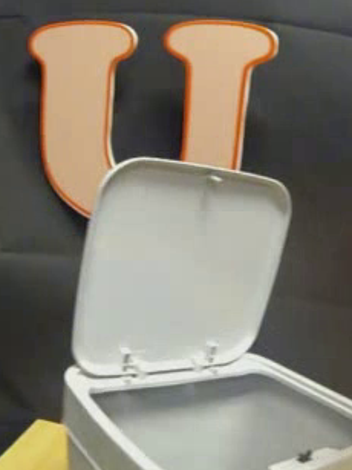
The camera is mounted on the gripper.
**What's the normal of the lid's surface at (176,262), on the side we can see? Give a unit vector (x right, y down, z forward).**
[0.53, 0.28, -0.80]

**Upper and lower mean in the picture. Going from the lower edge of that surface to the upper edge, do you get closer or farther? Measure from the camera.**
Closer

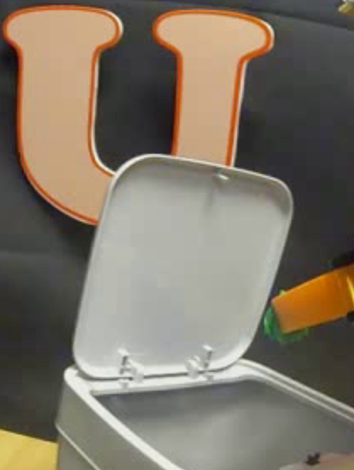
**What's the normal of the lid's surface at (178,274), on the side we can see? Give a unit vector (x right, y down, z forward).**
[0.59, 0.29, -0.75]

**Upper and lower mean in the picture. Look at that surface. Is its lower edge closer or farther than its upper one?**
Farther

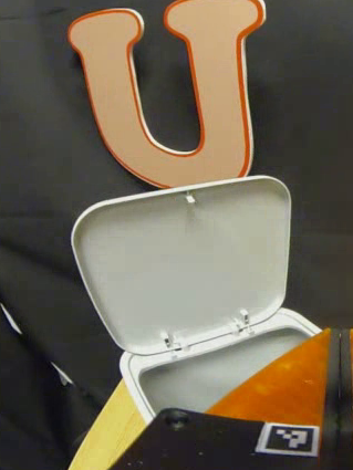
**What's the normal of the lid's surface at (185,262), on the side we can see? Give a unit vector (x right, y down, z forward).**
[0.34, 0.50, -0.79]

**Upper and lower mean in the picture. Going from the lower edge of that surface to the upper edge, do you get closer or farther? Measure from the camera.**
Closer

